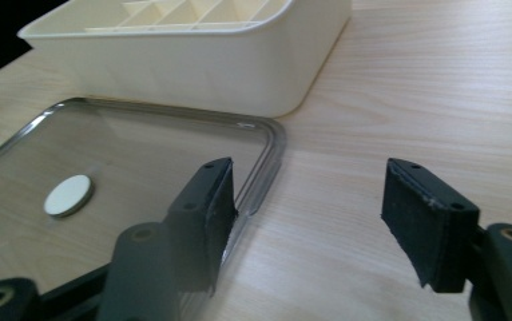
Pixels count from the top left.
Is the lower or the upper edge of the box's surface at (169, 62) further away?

lower

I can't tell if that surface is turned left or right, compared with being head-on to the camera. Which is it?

left

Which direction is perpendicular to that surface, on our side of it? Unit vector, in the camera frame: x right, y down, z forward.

x=-0.41, y=0.80, z=-0.44

